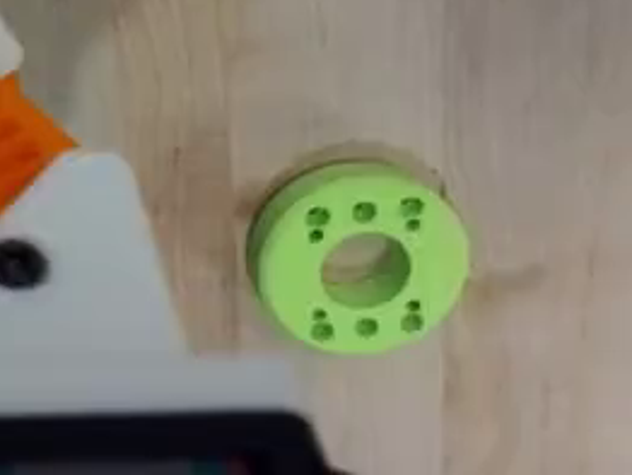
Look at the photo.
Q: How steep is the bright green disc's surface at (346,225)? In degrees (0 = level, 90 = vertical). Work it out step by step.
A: Normal (right, down, forward): [0.36, 0.45, -0.82]
Up: [0.36, 0.46, -0.81]
Result: 1°
